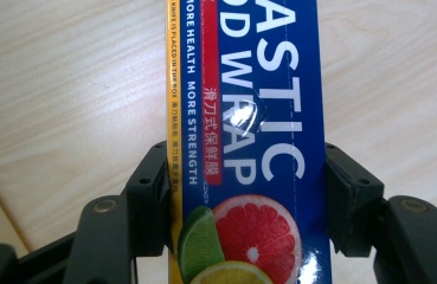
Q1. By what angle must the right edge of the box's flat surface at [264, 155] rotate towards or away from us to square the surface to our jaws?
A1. turn it towards us by 7 degrees

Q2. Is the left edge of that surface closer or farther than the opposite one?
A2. closer

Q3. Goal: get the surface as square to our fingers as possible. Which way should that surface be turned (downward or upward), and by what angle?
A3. turn it down by 27 degrees

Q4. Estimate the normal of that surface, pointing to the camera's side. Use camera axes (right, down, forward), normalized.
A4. (0.13, -0.16, -0.98)

